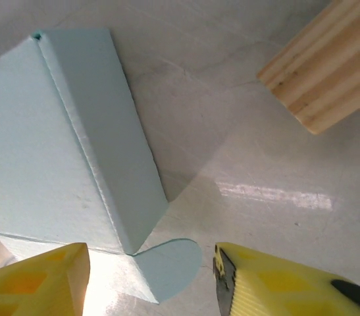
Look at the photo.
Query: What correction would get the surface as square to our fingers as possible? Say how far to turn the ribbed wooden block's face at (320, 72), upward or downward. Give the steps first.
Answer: Normal (right, down, forward): [-0.42, 0.42, -0.80]
Fingers: [-0.11, -0.44, 0.89]
Result: Turn it up by 3°
